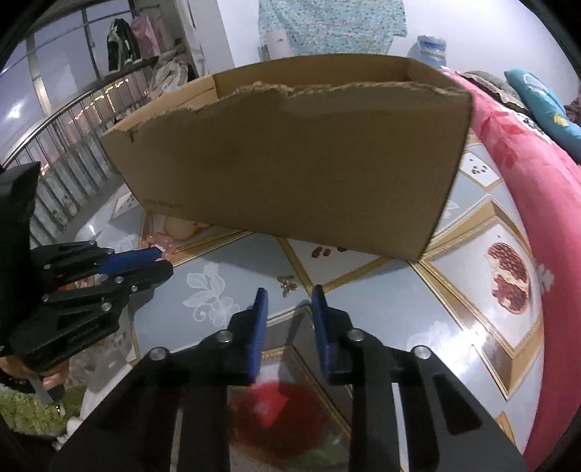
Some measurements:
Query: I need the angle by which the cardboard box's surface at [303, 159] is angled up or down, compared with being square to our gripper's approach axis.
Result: down by 40°
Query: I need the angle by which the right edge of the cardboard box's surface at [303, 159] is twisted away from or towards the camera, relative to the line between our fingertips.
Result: towards by 20°
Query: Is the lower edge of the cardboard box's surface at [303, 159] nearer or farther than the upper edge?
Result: farther
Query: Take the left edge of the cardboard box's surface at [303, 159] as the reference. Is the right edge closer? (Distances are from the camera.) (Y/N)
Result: Y
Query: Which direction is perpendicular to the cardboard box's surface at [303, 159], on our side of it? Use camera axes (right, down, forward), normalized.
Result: [-0.33, 0.76, -0.56]
